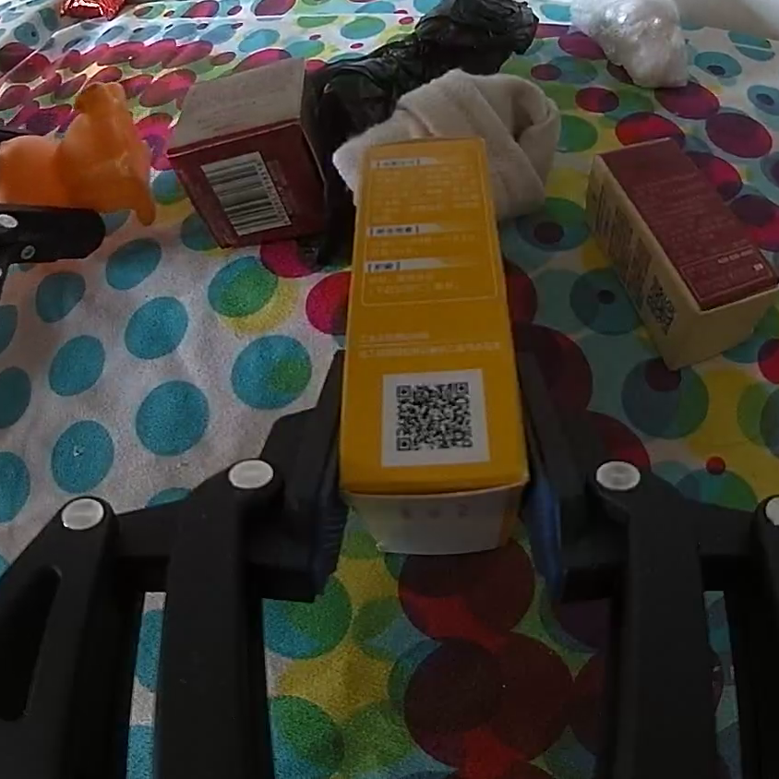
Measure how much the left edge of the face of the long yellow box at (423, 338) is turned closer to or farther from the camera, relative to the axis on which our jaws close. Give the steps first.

Normal (right, down, forward): [-0.13, -0.44, -0.89]
Line between the fingertips: [1.00, 0.01, -0.07]
Result: Farther from the camera by 4 degrees.

